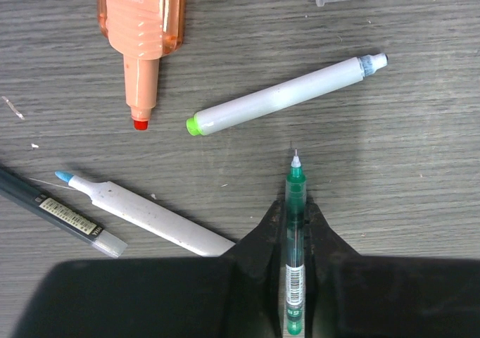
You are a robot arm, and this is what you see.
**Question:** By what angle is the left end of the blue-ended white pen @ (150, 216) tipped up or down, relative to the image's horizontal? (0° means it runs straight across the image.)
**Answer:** up by 26°

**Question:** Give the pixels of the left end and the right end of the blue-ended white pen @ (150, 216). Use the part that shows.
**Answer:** (56, 170) and (228, 255)

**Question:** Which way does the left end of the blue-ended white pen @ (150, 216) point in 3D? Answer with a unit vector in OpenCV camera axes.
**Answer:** (-0.87, -0.50, -0.06)

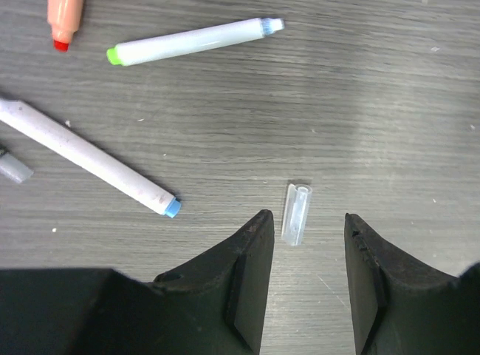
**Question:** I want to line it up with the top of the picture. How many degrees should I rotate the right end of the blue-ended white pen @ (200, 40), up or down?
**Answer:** turn it down by 11°

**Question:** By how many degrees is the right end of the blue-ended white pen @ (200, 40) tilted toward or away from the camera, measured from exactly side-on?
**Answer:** toward by 12°

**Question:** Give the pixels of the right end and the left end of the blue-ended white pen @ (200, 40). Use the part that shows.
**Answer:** (283, 23) and (108, 58)

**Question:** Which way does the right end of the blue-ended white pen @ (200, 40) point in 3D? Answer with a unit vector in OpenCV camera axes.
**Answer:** (0.96, -0.20, -0.19)

